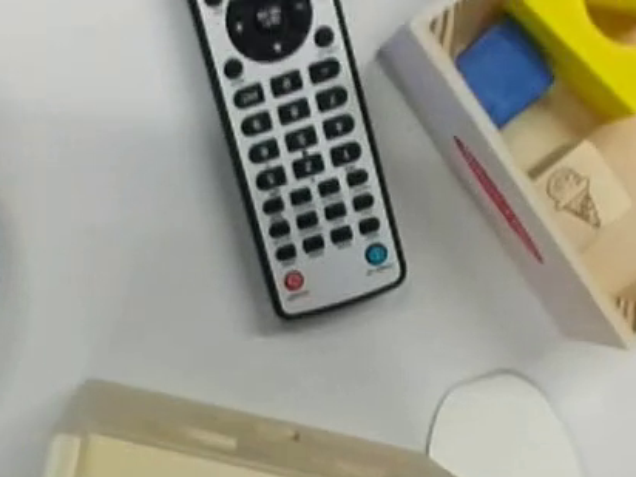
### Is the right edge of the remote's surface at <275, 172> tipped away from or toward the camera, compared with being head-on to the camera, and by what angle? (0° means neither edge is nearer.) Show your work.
Normal (right, down, forward): x=0.12, y=-0.03, z=-0.99
Result: 5° away

